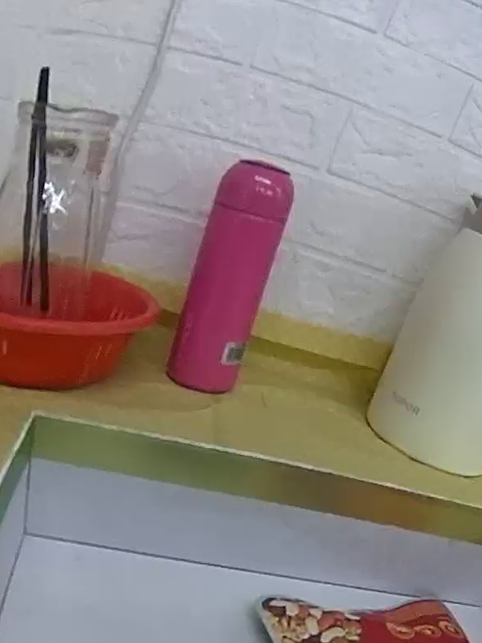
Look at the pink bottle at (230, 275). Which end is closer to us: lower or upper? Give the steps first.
Ends: upper (269, 163); lower (195, 389)
Axis, lower to upper (right, down, forward): [0.29, -0.93, -0.22]
Result: Upper.

